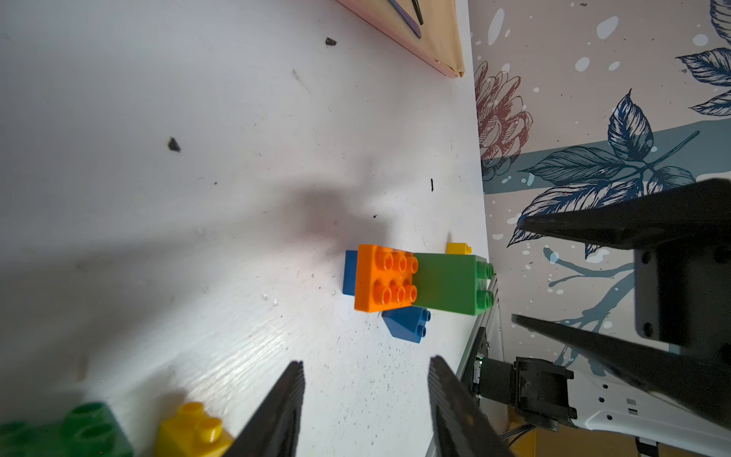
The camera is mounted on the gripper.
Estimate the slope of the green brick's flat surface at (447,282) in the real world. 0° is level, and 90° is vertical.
88°.
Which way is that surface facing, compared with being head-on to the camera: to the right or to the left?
Left.
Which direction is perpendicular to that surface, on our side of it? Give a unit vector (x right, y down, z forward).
[-0.55, -0.12, -0.82]
